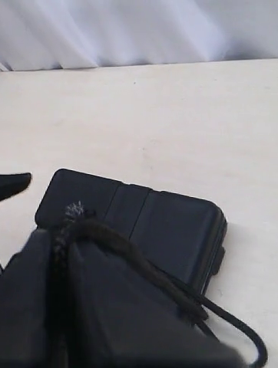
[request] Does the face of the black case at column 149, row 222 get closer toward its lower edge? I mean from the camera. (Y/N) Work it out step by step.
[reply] Normal (right, down, forward): [-0.34, -0.45, -0.82]
Result: Y
